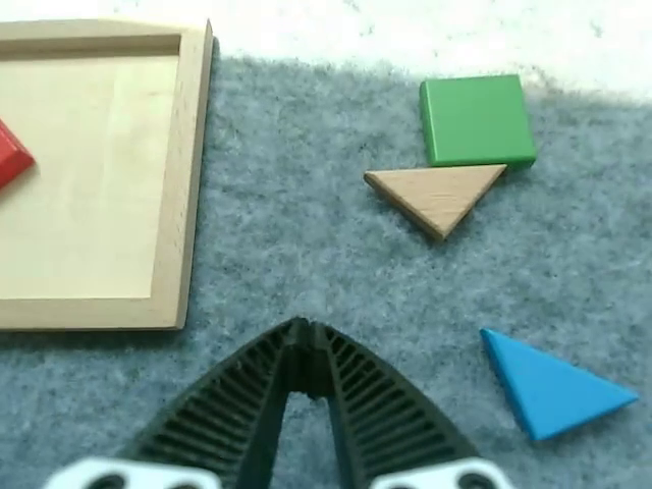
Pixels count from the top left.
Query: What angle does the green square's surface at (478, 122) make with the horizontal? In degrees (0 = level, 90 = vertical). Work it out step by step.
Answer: Normal (right, down, forward): x=-0.06, y=-0.29, z=-0.95
Up: x=-0.05, y=-0.29, z=-0.96
Result: 1°
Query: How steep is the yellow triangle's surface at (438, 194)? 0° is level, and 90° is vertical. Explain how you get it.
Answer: Normal (right, down, forward): x=-0.04, y=-0.29, z=-0.96
Up: x=-0.05, y=-0.29, z=-0.96
Result: 1°
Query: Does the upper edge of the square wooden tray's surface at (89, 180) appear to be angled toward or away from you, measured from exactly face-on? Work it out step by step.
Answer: Normal (right, down, forward): x=-0.05, y=-0.29, z=-0.96
Result: away from me
